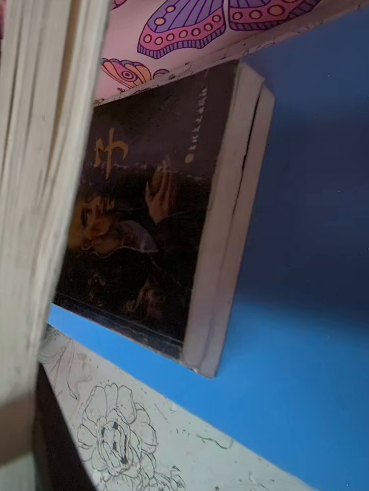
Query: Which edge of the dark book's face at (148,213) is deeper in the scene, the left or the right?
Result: The left edge.
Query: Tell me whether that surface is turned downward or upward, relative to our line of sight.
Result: Upward.
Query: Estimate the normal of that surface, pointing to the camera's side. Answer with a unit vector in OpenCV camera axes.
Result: [-0.57, -0.22, -0.80]
